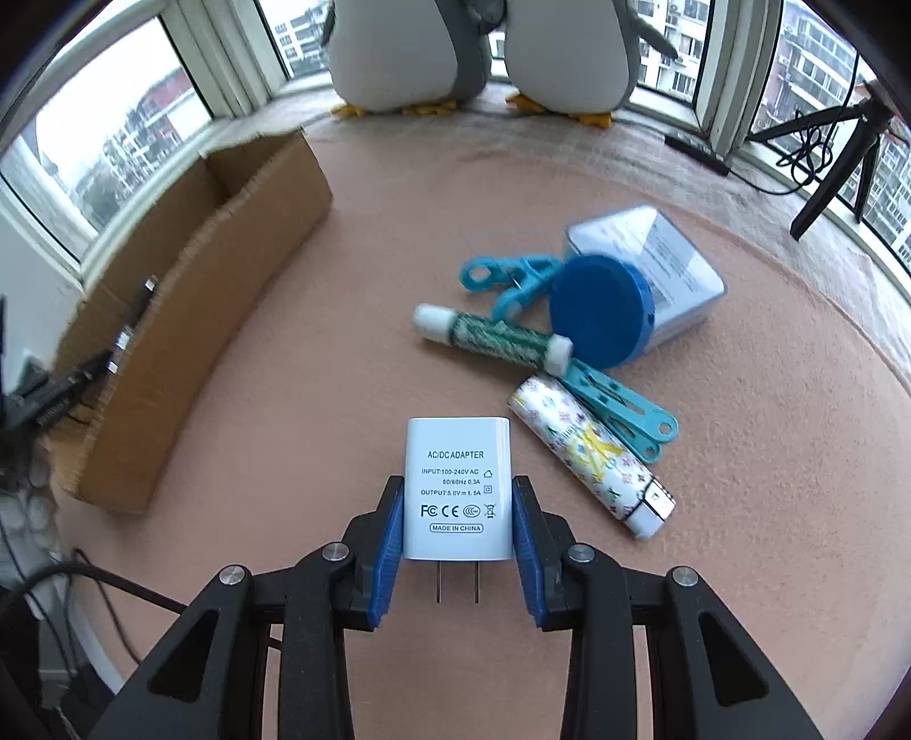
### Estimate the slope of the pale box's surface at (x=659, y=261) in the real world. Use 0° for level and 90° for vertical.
1 deg

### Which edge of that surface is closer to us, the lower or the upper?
lower

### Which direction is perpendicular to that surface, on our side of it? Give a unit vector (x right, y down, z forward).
(-0.13, -0.41, -0.90)

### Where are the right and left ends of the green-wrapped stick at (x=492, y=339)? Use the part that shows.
(x=571, y=364) and (x=412, y=317)

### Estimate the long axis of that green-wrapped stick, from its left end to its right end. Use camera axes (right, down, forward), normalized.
(0.87, 0.29, -0.39)

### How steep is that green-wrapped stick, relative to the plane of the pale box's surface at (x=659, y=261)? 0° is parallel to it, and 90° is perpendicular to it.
7 deg

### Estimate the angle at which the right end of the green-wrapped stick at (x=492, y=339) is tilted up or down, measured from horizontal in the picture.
down by 16 deg

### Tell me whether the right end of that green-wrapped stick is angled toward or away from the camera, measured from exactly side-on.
toward

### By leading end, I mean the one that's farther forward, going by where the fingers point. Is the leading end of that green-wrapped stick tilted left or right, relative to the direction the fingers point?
left

